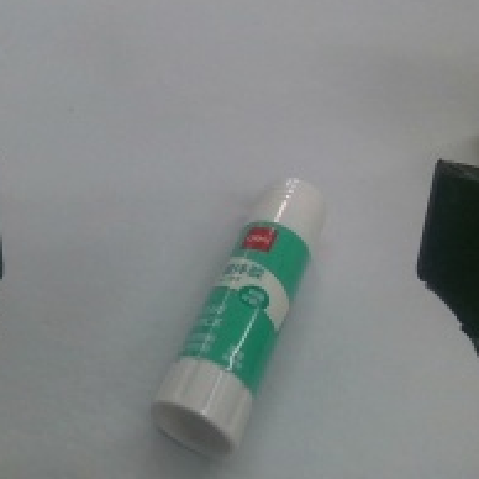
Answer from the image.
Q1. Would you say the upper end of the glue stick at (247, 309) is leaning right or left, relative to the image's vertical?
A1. right

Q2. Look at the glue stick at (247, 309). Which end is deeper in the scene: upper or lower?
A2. upper

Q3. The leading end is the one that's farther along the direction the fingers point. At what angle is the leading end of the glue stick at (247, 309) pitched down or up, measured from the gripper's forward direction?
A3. 26 degrees up

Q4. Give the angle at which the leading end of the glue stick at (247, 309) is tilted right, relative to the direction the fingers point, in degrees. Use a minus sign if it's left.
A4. 30

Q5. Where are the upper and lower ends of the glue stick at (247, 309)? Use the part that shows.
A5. (304, 183) and (185, 444)

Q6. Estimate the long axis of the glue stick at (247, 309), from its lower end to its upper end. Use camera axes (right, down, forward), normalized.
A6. x=0.36, y=-0.69, z=0.63

